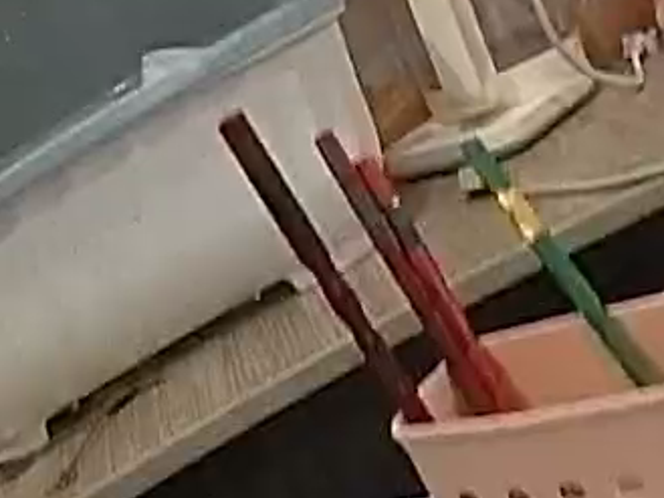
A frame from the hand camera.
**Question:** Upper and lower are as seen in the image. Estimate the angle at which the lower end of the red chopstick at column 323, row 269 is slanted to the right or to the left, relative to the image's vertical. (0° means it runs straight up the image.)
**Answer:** right by 32 degrees

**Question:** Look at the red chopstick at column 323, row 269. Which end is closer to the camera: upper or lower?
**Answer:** upper

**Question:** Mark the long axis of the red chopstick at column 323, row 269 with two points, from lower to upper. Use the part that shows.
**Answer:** column 422, row 424 and column 227, row 114

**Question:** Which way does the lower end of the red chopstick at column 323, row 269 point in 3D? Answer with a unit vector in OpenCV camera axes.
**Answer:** [0.53, 0.83, 0.14]

